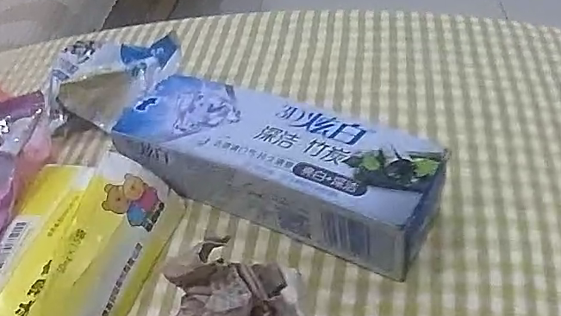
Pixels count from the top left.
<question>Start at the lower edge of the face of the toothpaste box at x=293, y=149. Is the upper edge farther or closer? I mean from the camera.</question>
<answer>farther</answer>
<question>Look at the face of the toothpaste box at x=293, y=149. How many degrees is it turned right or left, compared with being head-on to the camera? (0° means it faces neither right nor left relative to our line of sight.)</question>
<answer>left by 10 degrees</answer>
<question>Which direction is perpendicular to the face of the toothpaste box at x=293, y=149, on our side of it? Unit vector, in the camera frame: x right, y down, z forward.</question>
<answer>[-0.14, -0.70, -0.70]</answer>
